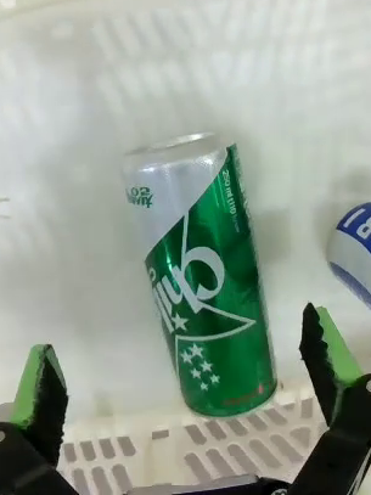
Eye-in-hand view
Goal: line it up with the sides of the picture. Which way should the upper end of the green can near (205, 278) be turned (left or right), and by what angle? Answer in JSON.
{"turn": "right", "degrees": 13}

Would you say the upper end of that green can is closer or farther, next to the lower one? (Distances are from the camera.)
closer

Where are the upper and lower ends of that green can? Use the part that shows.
(173, 140) and (234, 416)

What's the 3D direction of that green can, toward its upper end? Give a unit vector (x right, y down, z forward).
x=-0.22, y=-0.93, z=-0.30

